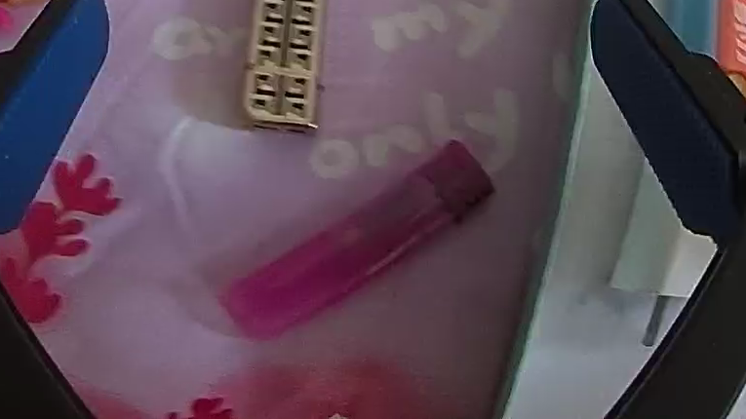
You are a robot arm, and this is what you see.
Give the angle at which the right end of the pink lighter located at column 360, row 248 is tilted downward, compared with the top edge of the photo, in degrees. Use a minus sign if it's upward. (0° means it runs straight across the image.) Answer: -33
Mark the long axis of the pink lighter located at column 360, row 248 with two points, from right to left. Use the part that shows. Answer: column 479, row 162 and column 233, row 321
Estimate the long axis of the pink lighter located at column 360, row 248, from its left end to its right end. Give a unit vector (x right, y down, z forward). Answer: [0.81, -0.59, 0.03]
